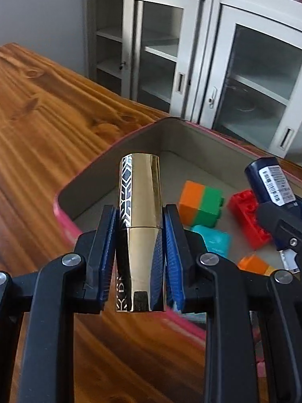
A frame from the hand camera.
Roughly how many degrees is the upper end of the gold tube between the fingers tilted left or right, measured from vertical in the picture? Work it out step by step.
Ends: upper (139, 153); lower (140, 311)
Result: 0 degrees.

